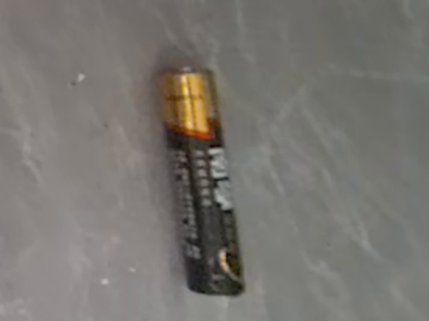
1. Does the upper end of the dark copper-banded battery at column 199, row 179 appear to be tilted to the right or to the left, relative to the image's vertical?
To the left
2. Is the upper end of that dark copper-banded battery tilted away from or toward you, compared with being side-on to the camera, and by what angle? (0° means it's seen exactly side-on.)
Toward me by 7 degrees
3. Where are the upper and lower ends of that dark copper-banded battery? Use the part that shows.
column 182, row 68 and column 218, row 294
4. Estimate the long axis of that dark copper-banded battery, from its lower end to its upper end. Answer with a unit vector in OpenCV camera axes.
(-0.09, -0.99, -0.10)
